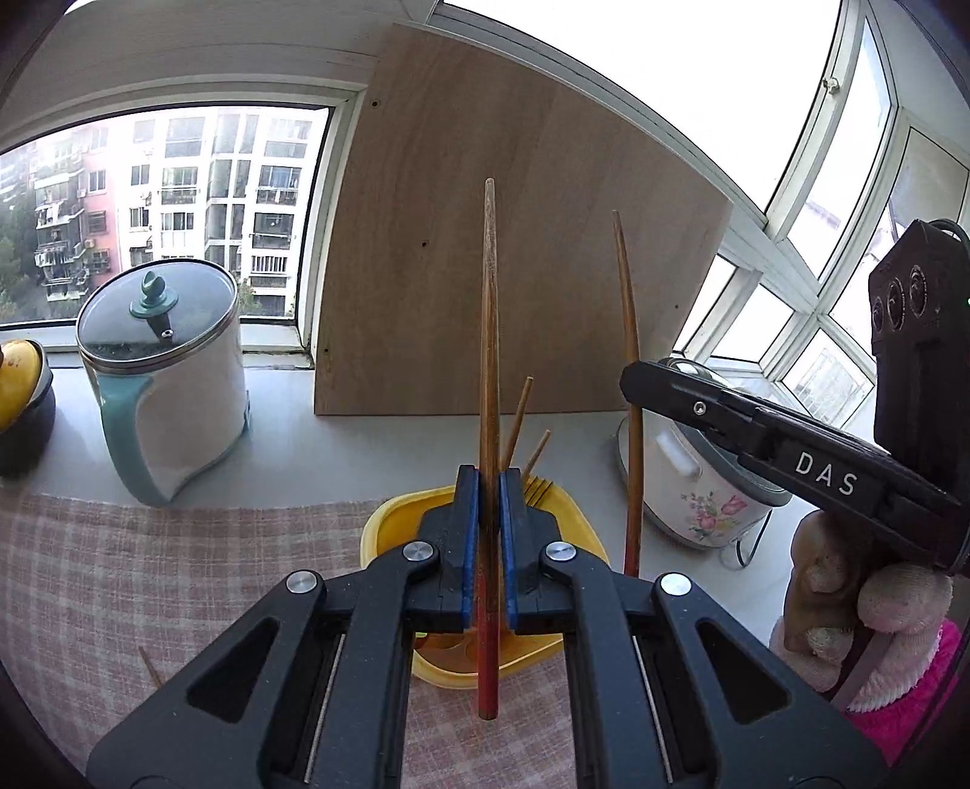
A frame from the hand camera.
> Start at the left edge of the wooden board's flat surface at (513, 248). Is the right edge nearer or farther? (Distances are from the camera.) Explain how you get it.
Normal (right, down, forward): (0.38, 0.58, -0.72)
Result: Farther.
